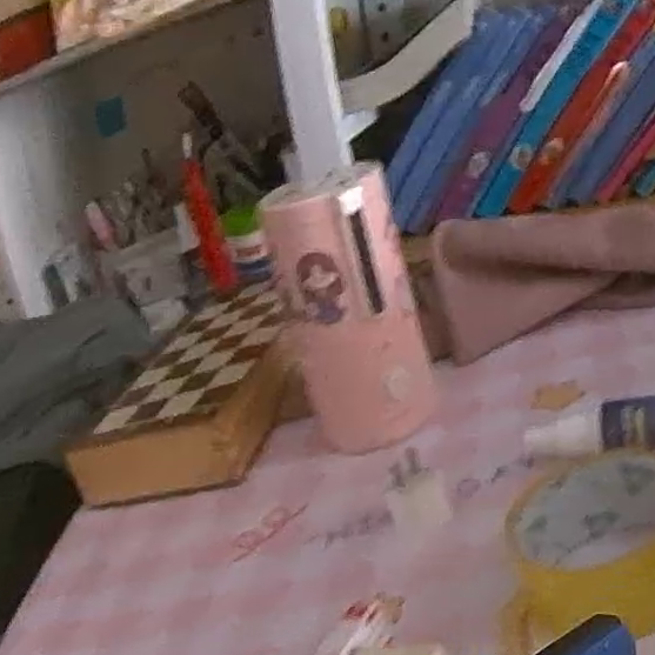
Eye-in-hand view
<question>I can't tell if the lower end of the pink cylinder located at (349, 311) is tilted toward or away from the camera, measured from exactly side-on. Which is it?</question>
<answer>away from the camera</answer>
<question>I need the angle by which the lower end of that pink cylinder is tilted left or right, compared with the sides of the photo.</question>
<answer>right by 14 degrees</answer>
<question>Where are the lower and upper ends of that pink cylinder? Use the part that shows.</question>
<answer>(387, 446) and (320, 175)</answer>
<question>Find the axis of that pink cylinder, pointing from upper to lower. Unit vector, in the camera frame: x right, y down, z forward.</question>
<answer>[0.28, 0.90, 0.33]</answer>
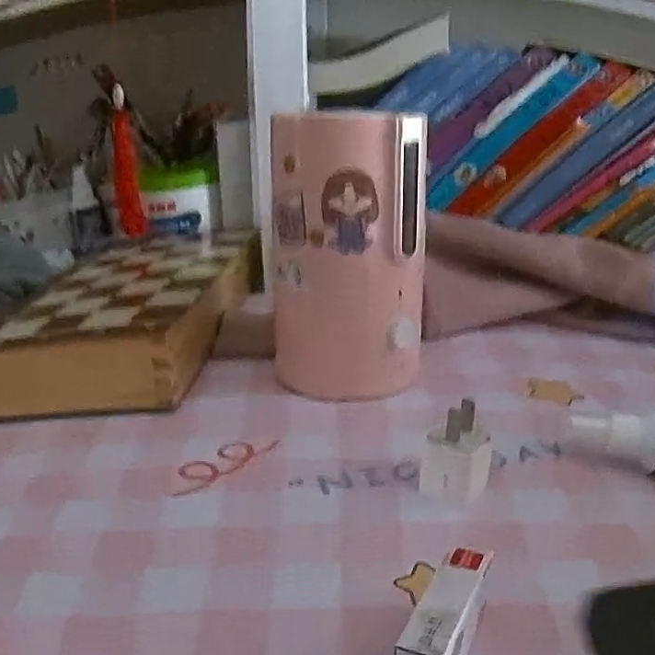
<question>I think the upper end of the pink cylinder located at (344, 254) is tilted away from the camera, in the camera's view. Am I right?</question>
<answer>no</answer>
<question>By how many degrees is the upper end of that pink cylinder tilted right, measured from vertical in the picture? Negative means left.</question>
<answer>-3</answer>
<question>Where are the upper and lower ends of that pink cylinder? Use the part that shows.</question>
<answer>(335, 111) and (353, 399)</answer>
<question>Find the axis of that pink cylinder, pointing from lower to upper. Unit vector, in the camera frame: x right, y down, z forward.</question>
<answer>[-0.07, -0.94, -0.34]</answer>
